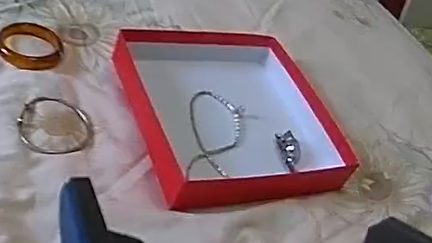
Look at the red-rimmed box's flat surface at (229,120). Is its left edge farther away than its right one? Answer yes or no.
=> no
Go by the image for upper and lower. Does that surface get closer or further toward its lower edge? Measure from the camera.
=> closer
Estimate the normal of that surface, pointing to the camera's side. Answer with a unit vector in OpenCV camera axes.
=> x=0.34, y=-0.70, z=-0.63
